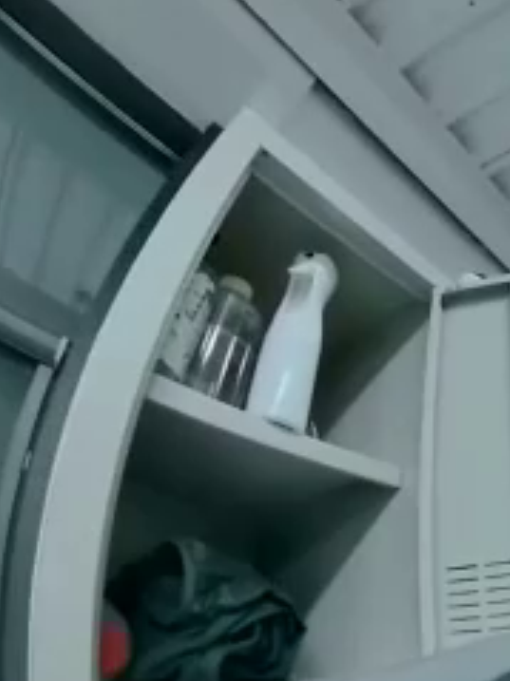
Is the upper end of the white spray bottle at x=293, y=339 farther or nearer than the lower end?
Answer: farther
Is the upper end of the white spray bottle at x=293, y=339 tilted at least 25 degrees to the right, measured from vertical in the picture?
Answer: no
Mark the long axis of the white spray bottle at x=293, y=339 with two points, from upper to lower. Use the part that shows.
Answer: x=321, y=254 and x=272, y=427
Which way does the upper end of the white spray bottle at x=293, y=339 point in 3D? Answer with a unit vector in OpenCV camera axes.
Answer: (0.26, -0.81, 0.53)
